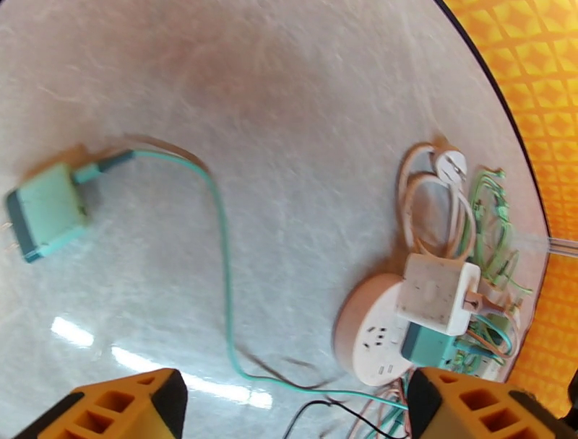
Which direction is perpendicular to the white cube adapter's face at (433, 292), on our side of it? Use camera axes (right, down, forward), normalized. (-0.87, -0.25, -0.42)
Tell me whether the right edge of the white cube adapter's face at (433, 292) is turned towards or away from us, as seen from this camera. towards
